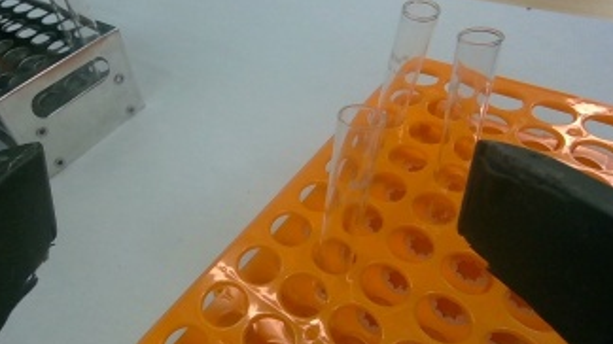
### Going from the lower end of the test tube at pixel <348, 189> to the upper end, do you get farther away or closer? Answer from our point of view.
Closer

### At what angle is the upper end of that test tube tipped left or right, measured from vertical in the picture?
11 deg right

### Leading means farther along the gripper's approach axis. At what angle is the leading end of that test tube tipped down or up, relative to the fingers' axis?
62 deg down

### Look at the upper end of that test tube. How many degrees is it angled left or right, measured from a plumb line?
3 deg right

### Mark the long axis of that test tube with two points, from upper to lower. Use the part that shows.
<364, 105> and <331, 273>

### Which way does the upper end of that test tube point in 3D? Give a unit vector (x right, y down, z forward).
x=0.05, y=-0.66, z=-0.75

